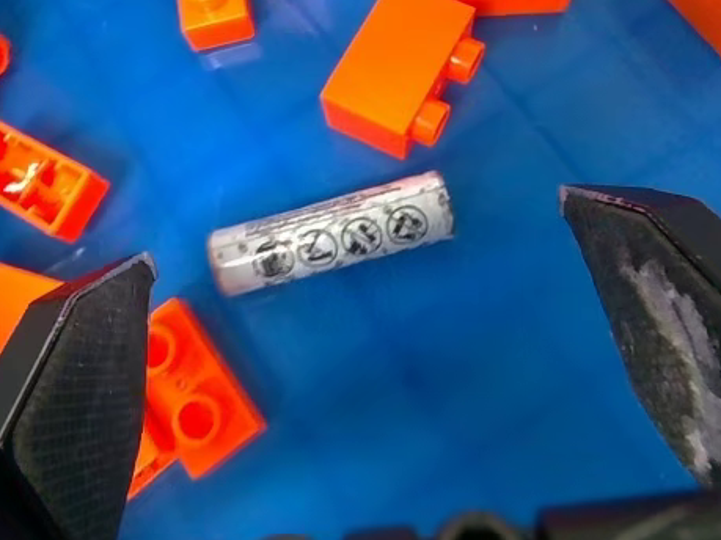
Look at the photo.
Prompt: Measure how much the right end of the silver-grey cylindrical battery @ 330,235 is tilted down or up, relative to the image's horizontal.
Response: 16 degrees up

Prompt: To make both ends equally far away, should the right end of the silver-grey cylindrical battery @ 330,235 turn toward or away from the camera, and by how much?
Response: turn it 3 degrees away from the camera

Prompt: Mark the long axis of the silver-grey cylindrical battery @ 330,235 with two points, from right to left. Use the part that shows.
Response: 451,200 and 212,270

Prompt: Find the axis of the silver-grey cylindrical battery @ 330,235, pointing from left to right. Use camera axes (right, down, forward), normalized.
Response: x=0.96, y=-0.28, z=-0.01

